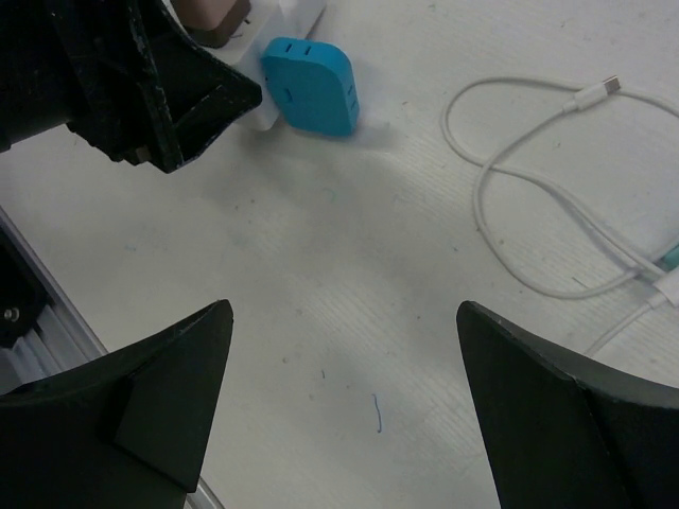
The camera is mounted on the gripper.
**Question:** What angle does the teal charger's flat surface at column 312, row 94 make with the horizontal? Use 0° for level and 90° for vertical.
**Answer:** 71 deg

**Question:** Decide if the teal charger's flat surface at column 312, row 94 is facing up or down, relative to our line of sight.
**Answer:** down

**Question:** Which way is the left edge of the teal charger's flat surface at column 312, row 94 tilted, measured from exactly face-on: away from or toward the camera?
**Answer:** away

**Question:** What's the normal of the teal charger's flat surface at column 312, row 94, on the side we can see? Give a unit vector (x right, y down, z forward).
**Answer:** x=-0.36, y=0.87, z=-0.33

